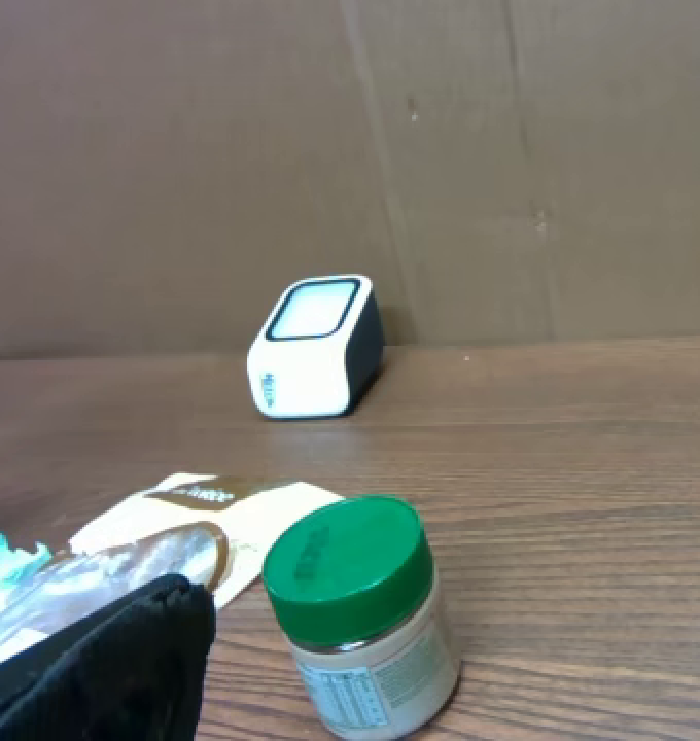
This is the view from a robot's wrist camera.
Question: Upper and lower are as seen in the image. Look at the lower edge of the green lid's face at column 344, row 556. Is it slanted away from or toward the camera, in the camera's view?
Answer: toward

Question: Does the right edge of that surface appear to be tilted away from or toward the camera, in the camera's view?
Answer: toward

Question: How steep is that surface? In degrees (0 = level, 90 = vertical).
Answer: 0 degrees

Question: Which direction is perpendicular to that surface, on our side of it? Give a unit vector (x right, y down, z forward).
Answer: x=-0.25, y=-0.89, z=-0.38

